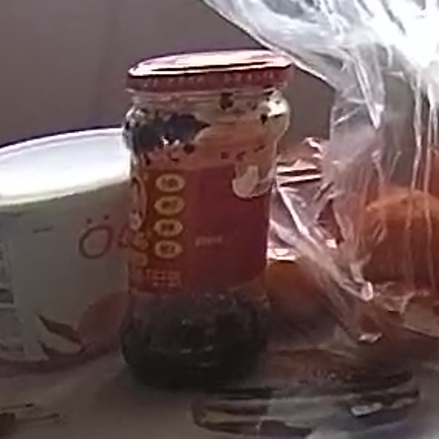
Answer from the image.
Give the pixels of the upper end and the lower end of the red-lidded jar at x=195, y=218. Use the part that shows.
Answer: x=213, y=51 and x=189, y=388
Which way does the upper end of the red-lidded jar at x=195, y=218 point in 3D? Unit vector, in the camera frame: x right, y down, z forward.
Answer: (0.01, -0.96, -0.27)
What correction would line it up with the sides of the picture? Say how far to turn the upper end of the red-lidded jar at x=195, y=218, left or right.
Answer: Turn it left by 4°
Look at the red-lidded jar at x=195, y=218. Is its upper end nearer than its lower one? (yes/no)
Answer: Yes
